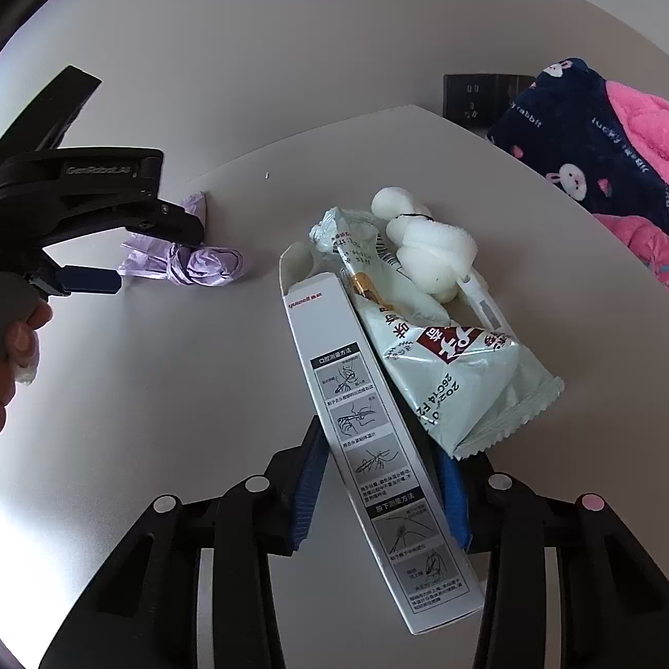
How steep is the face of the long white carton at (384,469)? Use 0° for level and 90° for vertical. 5°
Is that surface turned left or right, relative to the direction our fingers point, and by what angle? 10° left
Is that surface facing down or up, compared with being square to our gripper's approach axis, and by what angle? 40° up
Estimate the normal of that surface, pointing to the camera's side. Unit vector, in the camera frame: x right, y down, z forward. x=-0.26, y=-0.45, z=-0.85
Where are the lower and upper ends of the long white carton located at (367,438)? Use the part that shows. (449,623) and (297,244)
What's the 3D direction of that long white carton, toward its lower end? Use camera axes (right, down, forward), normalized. x=0.30, y=0.81, z=-0.51
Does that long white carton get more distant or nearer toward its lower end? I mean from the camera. Nearer
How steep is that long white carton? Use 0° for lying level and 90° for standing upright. 2°
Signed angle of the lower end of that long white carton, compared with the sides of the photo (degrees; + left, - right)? -22
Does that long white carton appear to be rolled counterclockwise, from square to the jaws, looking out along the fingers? Yes
